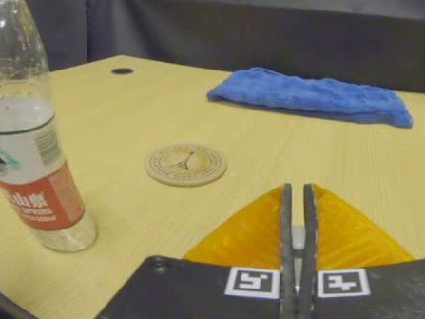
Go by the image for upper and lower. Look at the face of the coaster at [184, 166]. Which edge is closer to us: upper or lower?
Lower
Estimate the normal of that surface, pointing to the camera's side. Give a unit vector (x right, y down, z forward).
(-0.02, -0.84, -0.55)
